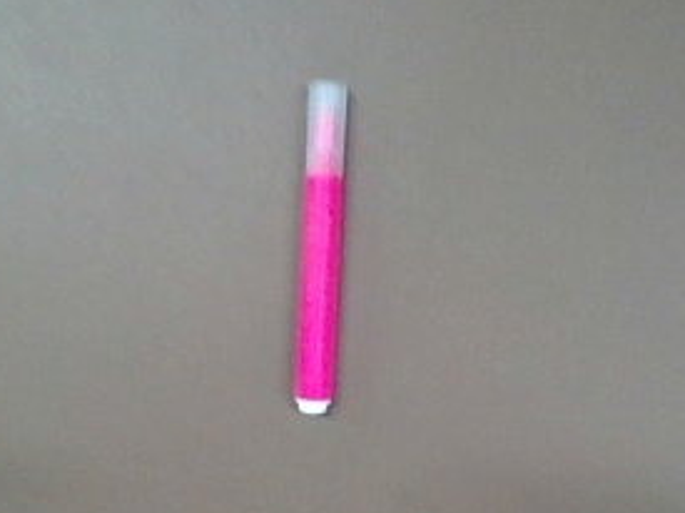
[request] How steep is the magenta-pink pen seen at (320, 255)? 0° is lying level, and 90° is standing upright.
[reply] 1 degree.
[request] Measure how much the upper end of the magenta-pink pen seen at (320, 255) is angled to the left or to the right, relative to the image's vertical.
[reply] To the right by 2 degrees.
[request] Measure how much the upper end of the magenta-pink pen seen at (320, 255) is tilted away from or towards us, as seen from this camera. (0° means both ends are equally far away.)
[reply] Towards us by 1 degree.
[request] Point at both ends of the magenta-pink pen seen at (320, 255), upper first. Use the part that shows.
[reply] (327, 82) and (314, 414)
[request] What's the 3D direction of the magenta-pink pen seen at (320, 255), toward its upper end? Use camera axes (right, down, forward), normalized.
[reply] [0.05, -1.00, -0.02]
